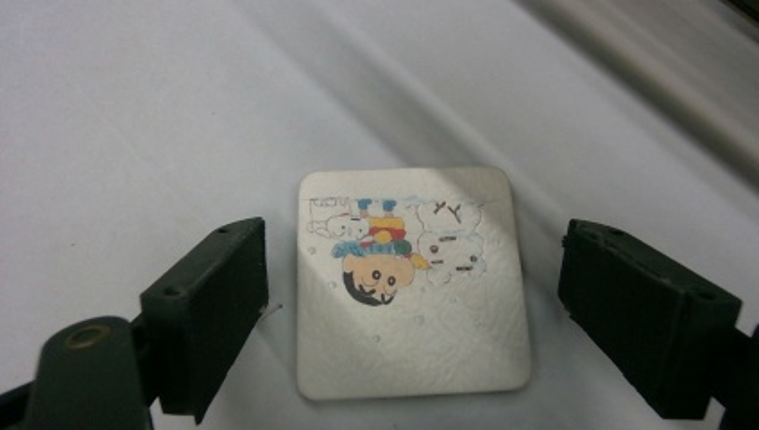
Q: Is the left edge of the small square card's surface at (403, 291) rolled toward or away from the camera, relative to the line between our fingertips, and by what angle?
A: 1° toward
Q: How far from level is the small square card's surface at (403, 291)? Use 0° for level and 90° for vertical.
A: 0°
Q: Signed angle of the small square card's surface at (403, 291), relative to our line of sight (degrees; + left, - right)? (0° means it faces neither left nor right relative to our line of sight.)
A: -5
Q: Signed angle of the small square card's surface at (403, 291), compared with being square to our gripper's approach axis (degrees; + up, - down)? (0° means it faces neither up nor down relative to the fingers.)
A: 33
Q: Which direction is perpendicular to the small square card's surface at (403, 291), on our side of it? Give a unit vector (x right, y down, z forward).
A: [0.03, -0.25, -0.97]
